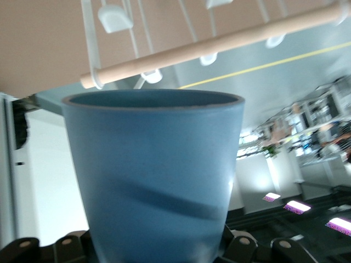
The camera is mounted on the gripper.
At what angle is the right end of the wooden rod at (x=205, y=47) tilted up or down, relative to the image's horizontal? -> 16° up
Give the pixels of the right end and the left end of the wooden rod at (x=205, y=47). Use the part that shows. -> (x=341, y=9) and (x=98, y=77)
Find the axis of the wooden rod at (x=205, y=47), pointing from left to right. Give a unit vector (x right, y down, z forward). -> (0.97, -0.24, -0.10)
